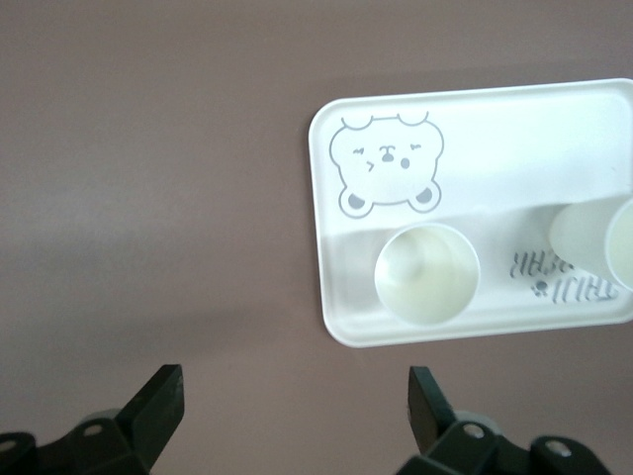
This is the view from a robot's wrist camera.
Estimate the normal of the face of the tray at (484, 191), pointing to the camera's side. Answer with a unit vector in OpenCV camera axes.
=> [0.02, 0.09, -1.00]
